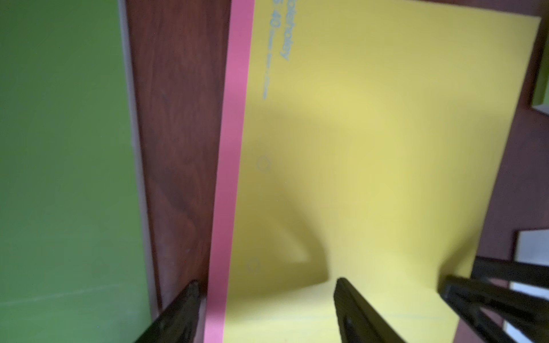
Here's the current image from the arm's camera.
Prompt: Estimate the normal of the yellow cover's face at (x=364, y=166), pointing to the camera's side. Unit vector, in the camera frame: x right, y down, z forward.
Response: x=0.12, y=0.15, z=-0.98

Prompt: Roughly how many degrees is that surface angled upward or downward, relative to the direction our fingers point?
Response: 17 degrees up

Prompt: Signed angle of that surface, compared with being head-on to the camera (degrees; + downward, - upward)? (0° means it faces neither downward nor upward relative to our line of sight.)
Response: 9

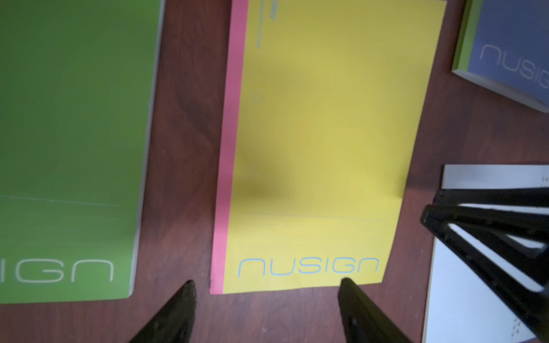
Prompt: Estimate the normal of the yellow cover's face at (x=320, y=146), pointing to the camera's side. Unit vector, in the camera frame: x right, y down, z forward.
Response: x=0.25, y=0.12, z=-0.96

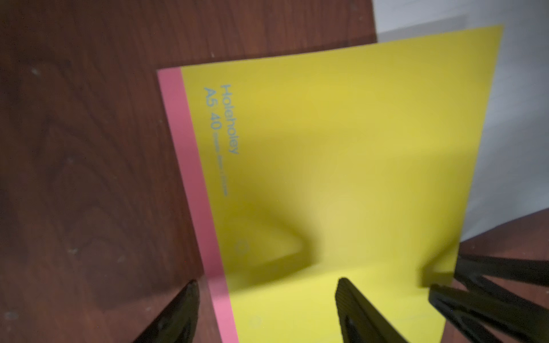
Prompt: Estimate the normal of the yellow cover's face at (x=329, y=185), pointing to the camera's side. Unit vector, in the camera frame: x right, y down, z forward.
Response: x=0.11, y=0.26, z=-0.96

